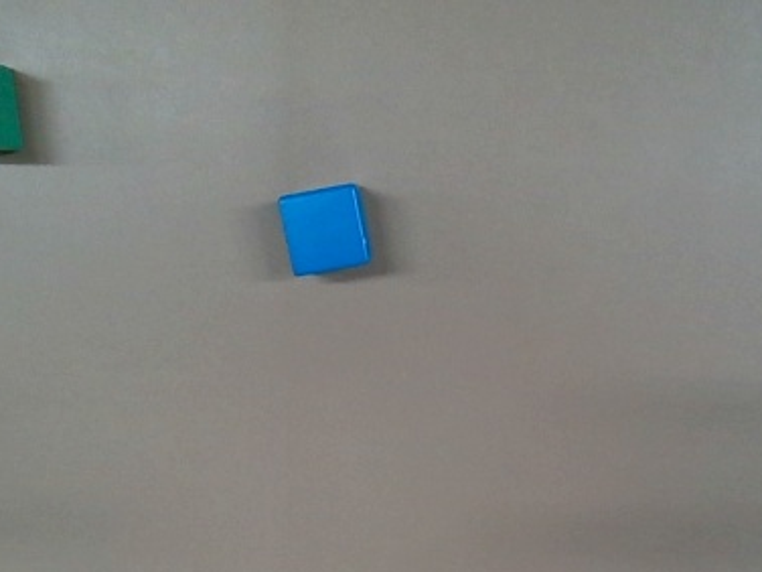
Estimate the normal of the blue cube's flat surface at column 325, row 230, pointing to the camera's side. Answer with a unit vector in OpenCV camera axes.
(-0.04, 0.14, -0.99)
